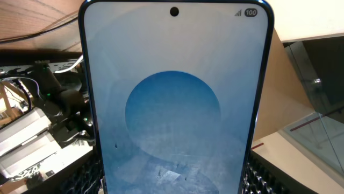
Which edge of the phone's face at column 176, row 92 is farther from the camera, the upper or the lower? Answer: Lower.
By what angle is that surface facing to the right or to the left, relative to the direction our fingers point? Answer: Left by 1 degree.
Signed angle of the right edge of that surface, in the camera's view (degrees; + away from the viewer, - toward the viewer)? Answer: 0
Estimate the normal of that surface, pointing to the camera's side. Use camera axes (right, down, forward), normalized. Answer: [-0.02, 0.31, -0.95]
